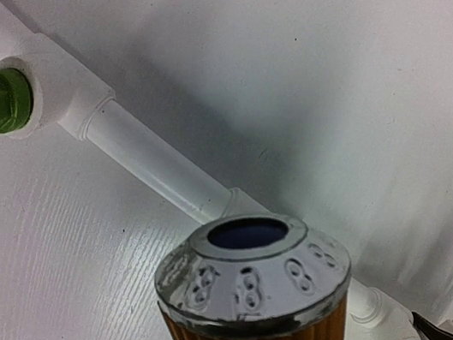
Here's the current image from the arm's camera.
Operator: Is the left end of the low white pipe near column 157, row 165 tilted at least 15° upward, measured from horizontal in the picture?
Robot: yes
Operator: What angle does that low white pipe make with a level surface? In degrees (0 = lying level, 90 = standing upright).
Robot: 1°
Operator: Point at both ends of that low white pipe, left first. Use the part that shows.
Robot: column 94, row 114 and column 222, row 214
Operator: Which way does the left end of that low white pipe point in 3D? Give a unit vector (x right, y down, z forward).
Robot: [-0.76, -0.61, -0.23]
